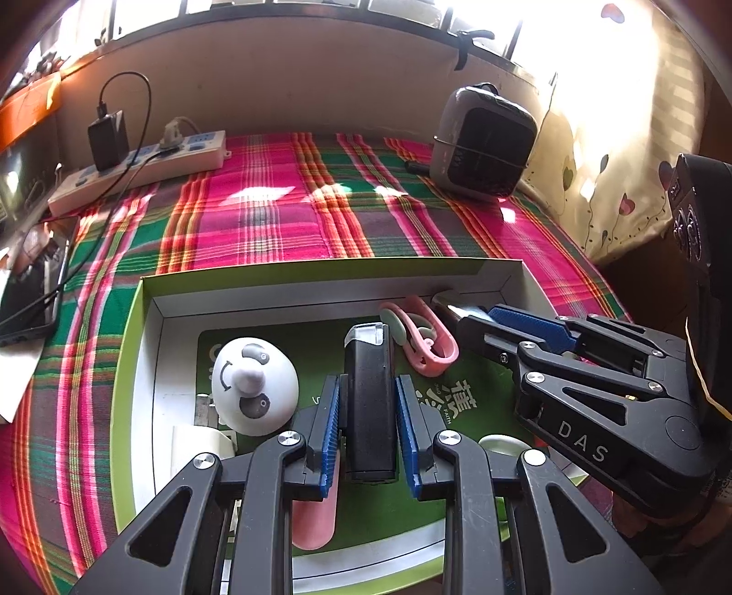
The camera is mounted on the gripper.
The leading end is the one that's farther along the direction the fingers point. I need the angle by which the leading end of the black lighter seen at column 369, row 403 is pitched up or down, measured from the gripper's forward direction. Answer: 40° up.
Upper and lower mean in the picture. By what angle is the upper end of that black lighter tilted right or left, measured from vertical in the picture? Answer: 1° left.
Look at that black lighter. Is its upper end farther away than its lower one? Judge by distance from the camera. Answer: Yes.
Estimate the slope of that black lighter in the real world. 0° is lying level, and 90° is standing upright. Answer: 3°.
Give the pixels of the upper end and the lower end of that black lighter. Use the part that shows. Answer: column 367, row 322 and column 371, row 483
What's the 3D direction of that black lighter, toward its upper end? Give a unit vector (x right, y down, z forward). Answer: x=-0.02, y=-0.79, z=0.61
